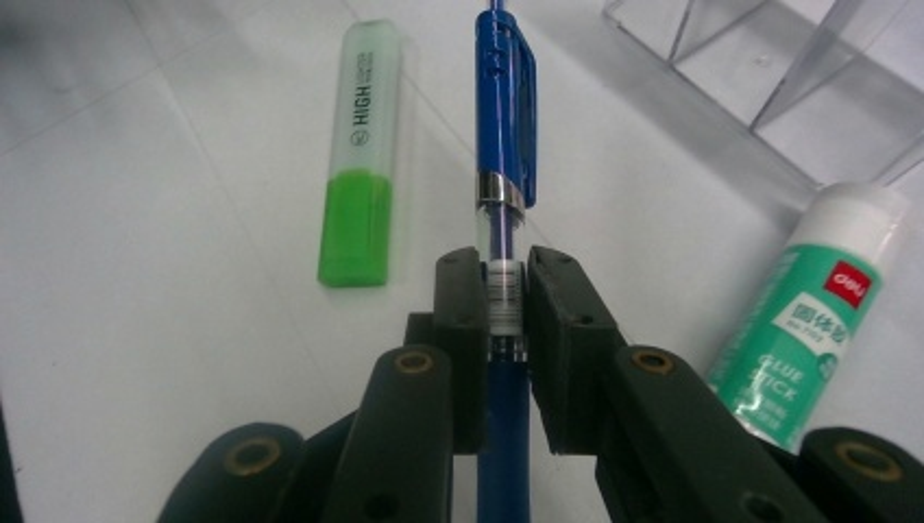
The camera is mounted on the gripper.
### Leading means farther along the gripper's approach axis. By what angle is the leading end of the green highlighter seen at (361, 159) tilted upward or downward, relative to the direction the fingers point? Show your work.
Ends: upper (372, 17); lower (351, 287)
Axis, lower to upper (right, down, forward): [-0.02, -0.93, 0.37]
Fingers: [-0.01, -0.31, 0.95]
Result: 50° up.

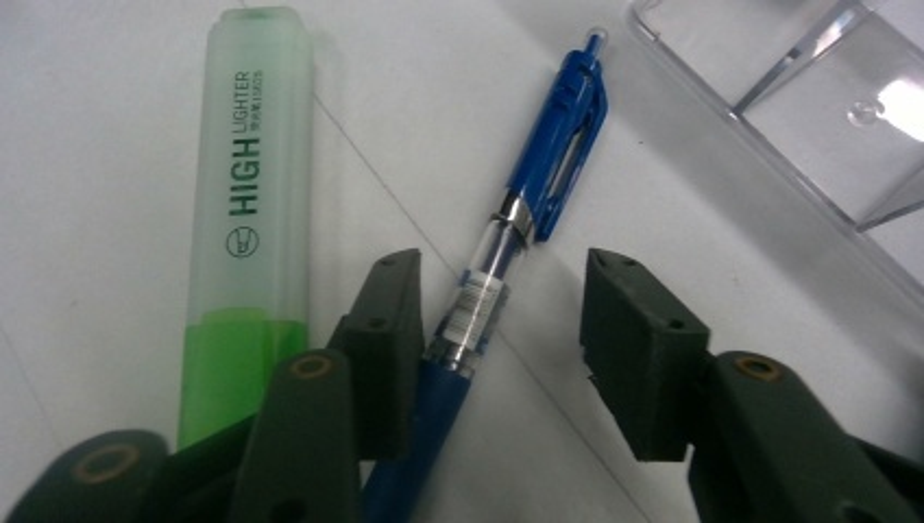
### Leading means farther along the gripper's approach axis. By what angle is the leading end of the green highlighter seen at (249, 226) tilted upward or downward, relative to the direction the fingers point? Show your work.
Ends: upper (270, 3); lower (229, 445)
Axis, lower to upper (right, down, forward): [-0.04, -0.96, 0.27]
Fingers: [-0.01, -0.31, 0.95]
Result: 56° up.

